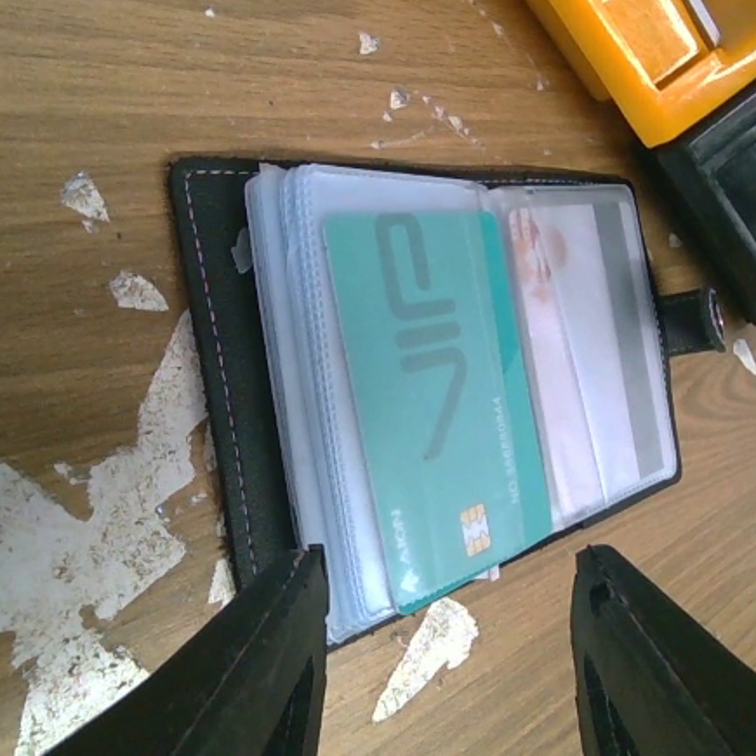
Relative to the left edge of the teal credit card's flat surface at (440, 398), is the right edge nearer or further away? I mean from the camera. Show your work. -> Normal (right, down, forward): (0.60, -0.08, -0.80)
Result: Further away.
